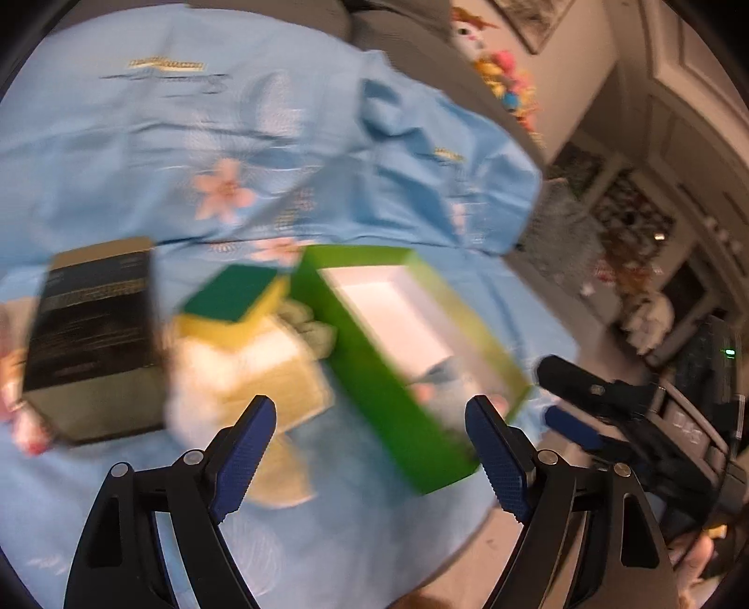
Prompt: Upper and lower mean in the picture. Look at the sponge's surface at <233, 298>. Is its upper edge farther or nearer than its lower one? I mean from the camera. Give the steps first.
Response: Normal (right, down, forward): [0.22, -0.82, -0.54]
Result: farther

